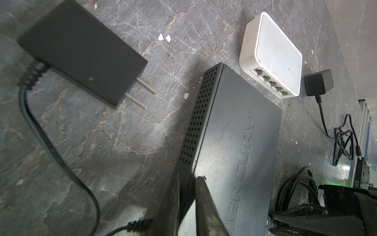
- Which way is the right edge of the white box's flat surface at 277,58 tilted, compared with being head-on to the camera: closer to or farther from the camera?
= Farther.
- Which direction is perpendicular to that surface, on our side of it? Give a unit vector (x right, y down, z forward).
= (0.47, -0.03, -0.88)
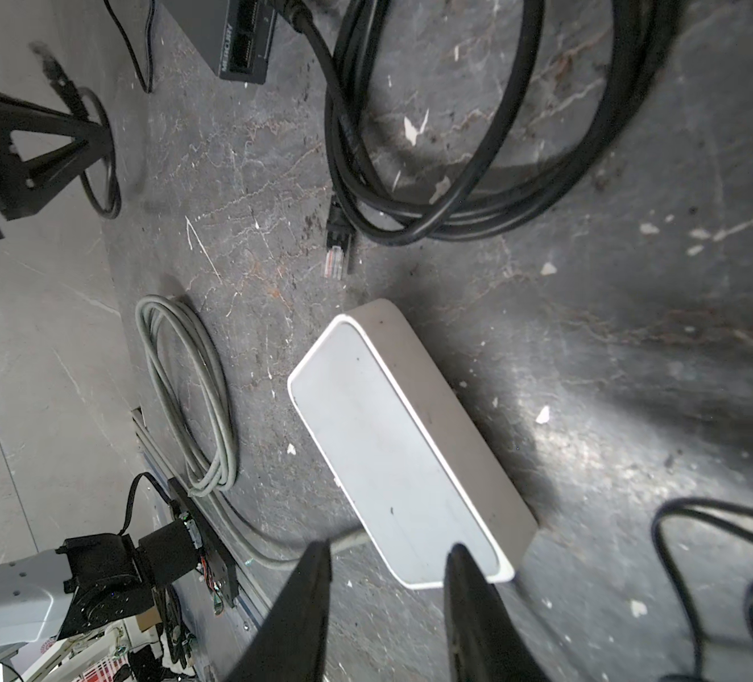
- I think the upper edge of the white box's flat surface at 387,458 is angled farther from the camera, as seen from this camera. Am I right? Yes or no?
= No.
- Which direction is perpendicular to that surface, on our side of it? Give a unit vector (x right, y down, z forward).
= (-0.66, 0.31, -0.68)
